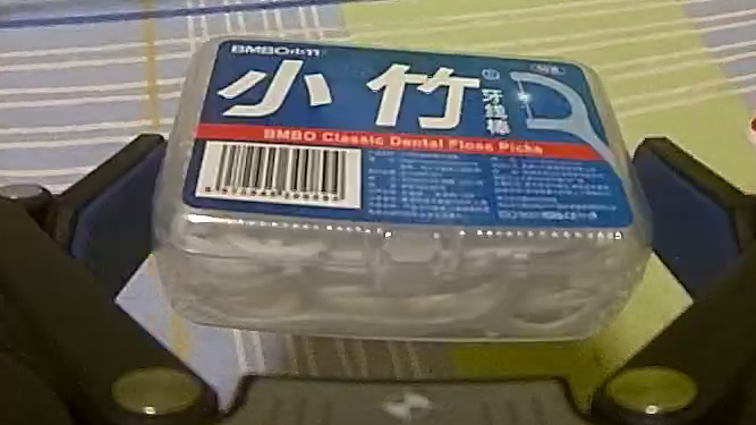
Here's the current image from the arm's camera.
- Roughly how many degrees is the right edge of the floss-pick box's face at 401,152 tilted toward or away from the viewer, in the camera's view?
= Away by 8°
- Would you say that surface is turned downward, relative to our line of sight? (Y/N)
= N
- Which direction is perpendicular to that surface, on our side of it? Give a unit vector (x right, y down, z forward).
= x=0.08, y=-0.69, z=-0.72
